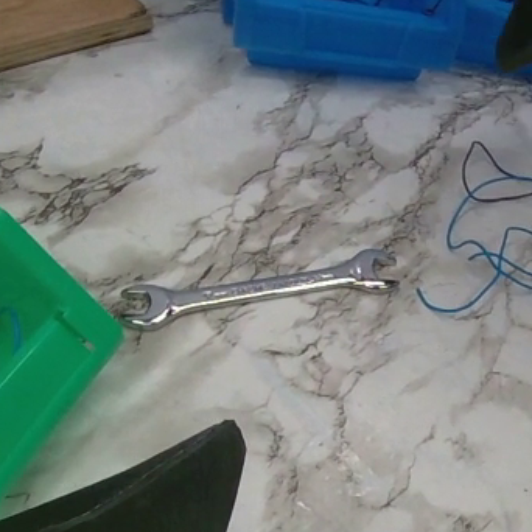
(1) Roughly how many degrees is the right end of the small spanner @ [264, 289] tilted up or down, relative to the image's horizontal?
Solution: 9 degrees up
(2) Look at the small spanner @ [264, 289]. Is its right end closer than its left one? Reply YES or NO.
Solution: NO
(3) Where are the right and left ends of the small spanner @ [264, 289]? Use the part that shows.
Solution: [395, 267] and [118, 313]
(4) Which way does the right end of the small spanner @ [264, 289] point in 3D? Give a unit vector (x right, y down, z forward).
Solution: [0.95, -0.16, 0.25]
